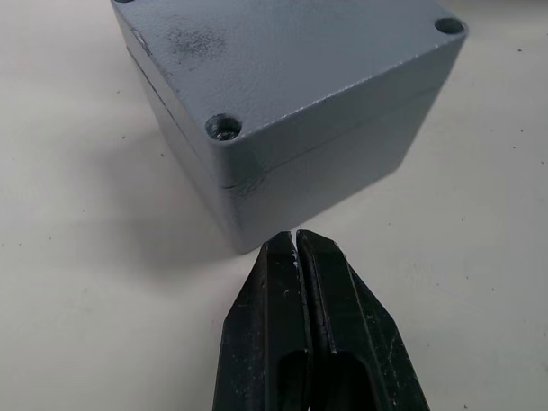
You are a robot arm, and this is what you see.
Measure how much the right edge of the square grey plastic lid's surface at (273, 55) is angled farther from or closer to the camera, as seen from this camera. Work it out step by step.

Normal (right, down, forward): [-0.01, -0.49, -0.87]
Result: 2° closer to the camera.

